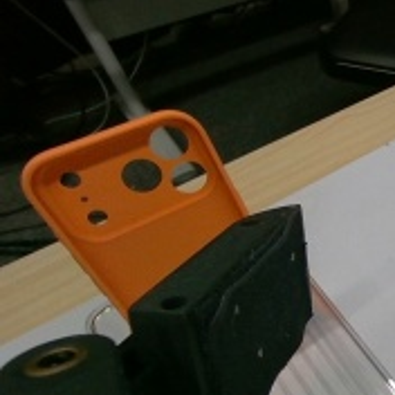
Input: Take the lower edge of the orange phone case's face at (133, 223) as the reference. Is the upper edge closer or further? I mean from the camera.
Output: Closer
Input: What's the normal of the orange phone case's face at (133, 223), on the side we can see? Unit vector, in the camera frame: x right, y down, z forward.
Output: x=0.14, y=0.17, z=-0.98
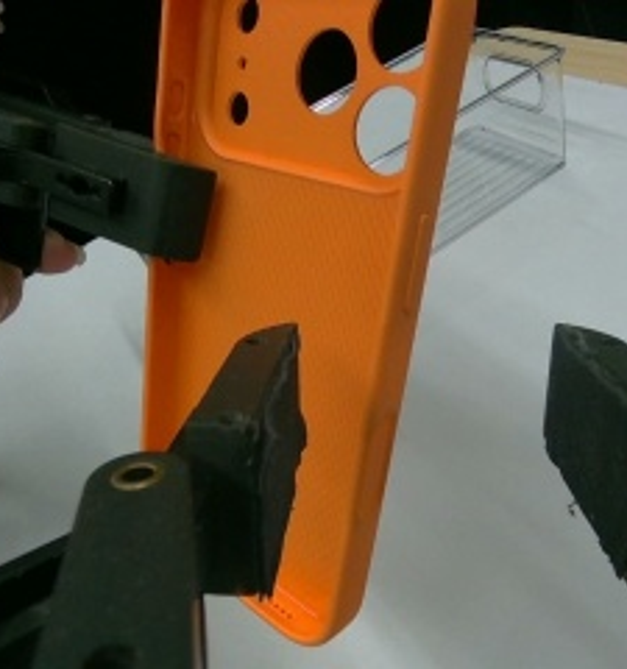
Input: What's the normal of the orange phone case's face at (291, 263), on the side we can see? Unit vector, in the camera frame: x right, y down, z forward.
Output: x=-0.61, y=0.14, z=-0.78
